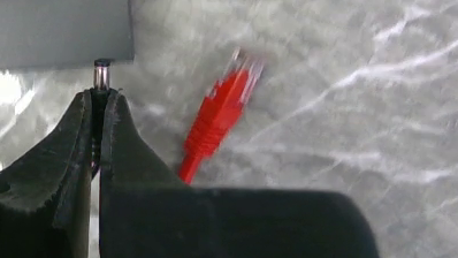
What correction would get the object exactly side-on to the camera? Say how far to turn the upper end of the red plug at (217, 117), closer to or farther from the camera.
Turn it farther from the camera by 15°
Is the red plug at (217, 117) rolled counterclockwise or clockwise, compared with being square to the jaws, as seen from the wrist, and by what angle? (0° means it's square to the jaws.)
CW by 32°
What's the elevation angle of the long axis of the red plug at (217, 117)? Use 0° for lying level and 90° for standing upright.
8°
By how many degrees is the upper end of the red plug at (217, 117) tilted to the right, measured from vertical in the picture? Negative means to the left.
31
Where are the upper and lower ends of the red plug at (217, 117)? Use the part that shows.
(254, 56) and (180, 178)
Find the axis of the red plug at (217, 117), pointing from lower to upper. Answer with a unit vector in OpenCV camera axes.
(0.51, -0.82, -0.26)
